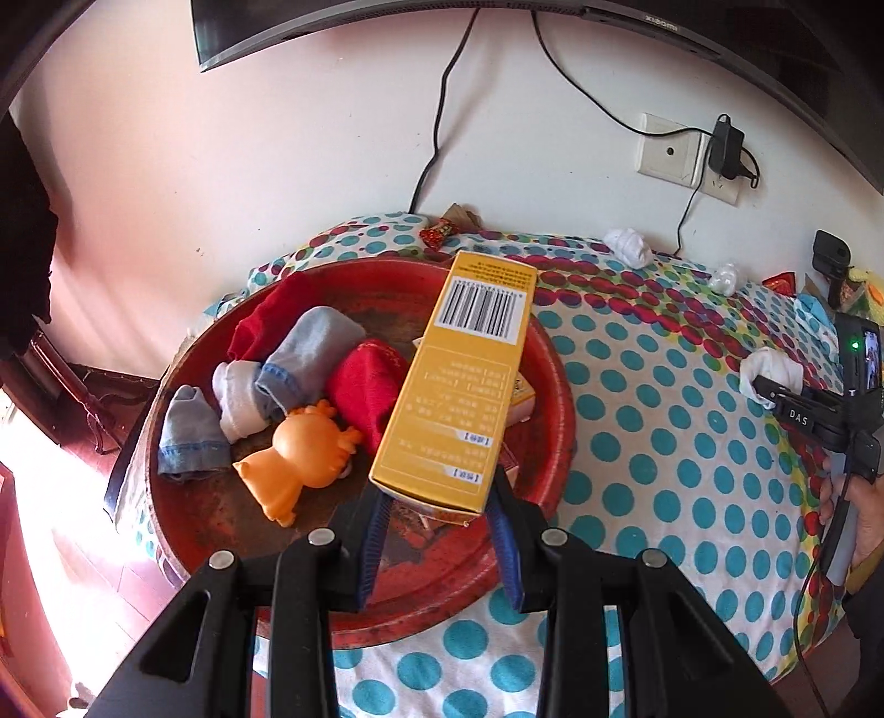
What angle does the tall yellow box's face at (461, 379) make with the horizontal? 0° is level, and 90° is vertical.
13°
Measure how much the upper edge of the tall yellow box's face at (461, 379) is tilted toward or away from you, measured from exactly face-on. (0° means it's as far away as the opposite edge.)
away by 26°
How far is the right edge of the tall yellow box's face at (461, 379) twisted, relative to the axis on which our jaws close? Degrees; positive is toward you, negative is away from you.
1
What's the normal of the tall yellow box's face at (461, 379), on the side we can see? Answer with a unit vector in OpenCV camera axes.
x=0.02, y=-0.49, z=-0.87
